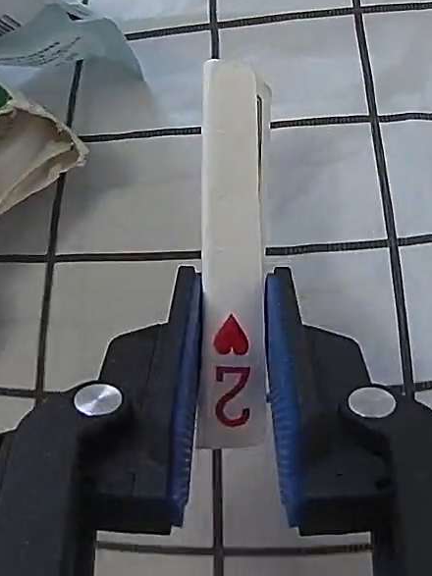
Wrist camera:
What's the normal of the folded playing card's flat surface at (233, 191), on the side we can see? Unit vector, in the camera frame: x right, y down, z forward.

[0.04, -0.21, -0.98]

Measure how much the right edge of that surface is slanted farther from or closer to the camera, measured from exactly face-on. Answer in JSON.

{"direction": "farther", "degrees": 4}

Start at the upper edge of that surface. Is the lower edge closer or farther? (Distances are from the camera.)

Closer

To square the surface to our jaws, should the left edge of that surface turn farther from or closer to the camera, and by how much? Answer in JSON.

{"turn": "farther", "degrees": 3}

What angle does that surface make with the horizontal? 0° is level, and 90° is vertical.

11°

